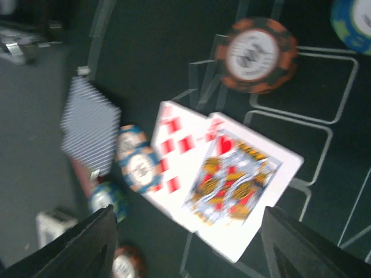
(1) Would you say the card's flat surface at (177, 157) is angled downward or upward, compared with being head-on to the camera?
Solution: down
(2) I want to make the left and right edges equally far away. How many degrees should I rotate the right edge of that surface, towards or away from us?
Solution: turn it away from us by 38°
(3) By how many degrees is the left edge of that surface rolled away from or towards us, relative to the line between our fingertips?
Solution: away by 34°
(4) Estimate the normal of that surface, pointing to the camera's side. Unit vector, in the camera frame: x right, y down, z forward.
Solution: (-0.58, 0.09, -0.81)
